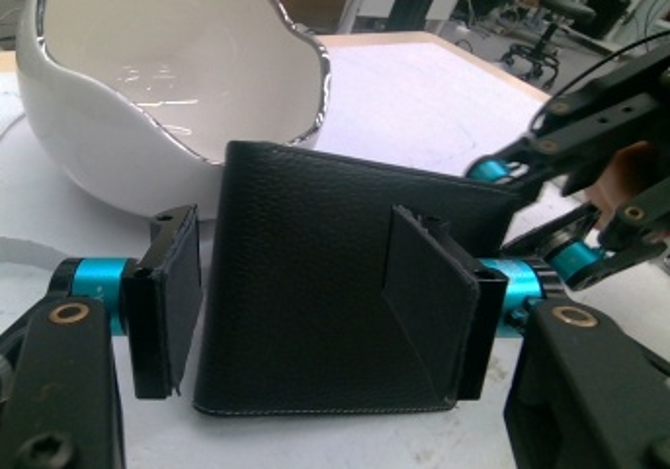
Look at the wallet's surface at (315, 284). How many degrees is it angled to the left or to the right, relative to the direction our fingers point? 12° right
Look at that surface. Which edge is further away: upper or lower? Lower
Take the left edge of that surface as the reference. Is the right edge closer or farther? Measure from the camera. Farther
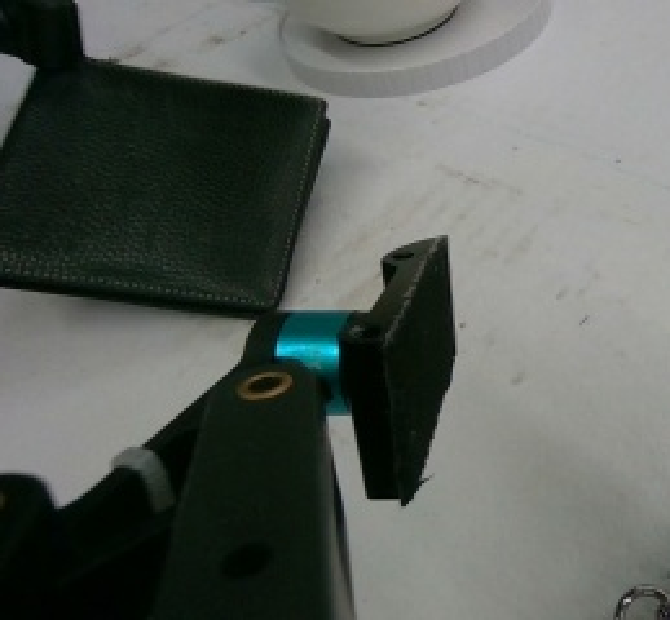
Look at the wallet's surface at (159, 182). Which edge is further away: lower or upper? Upper
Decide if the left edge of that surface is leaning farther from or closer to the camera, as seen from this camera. Farther
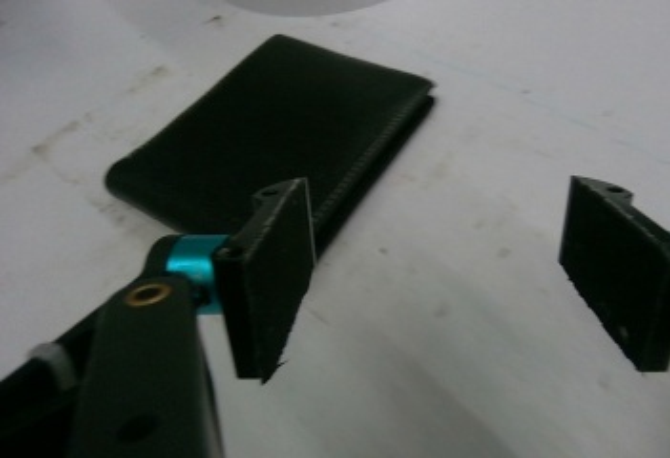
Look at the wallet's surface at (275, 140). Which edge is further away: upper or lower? Upper
